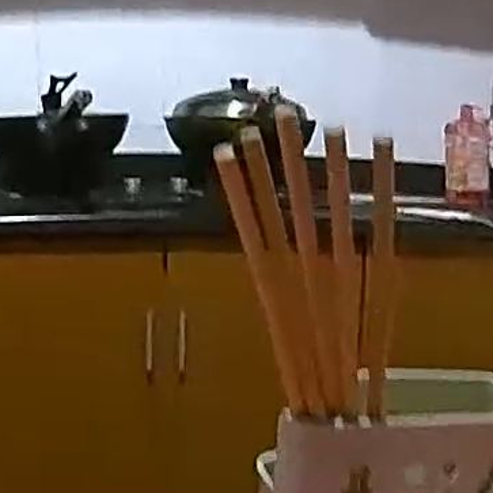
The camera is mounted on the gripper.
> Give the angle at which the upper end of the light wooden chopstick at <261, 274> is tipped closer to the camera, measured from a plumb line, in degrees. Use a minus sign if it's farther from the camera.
24
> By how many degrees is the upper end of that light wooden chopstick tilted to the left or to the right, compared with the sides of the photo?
To the left by 16°
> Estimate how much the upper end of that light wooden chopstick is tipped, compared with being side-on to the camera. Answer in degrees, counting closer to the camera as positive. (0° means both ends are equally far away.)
32
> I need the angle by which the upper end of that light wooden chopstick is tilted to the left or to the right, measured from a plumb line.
To the left by 17°
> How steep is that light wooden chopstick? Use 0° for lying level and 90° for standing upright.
61°
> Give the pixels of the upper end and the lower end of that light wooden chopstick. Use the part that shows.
<221, 143> and <296, 406>
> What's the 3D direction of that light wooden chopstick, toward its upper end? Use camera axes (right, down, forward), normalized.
(-0.24, -0.84, -0.48)
